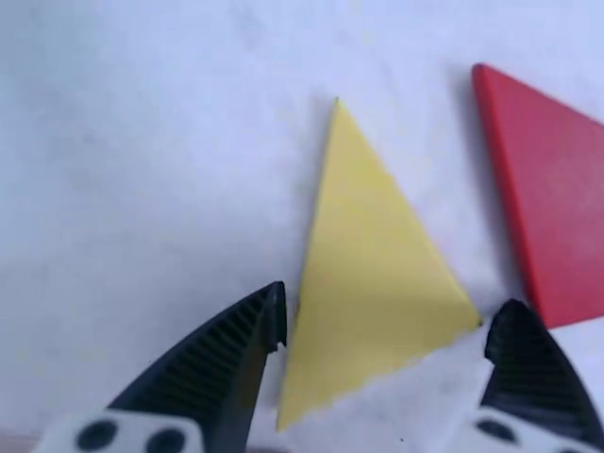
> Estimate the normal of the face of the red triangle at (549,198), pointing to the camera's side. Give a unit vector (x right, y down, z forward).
(-0.15, 0.30, -0.94)
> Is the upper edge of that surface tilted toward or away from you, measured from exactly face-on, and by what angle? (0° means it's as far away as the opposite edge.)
15 degrees toward
